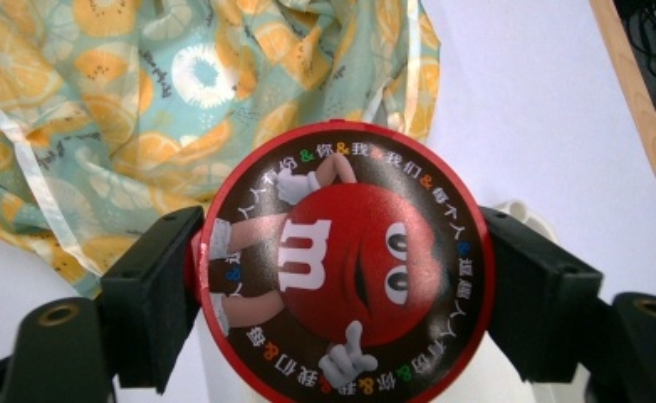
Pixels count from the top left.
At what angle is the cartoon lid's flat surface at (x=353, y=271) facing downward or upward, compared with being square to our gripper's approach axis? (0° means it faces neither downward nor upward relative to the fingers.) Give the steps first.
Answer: Normal (right, down, forward): [0.09, -0.08, -0.99]
Fingers: [-0.08, -0.29, 0.95]
Result: Upward by 22°.
